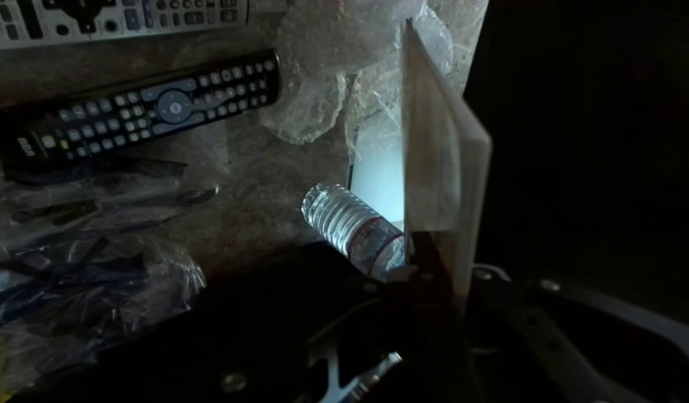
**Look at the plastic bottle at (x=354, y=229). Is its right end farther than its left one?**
no

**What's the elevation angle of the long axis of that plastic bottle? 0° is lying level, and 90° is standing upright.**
85°

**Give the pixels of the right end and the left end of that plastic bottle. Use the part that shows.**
(x=399, y=267) and (x=309, y=190)

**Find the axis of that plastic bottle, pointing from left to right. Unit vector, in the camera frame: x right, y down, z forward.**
(0.58, 0.46, -0.67)

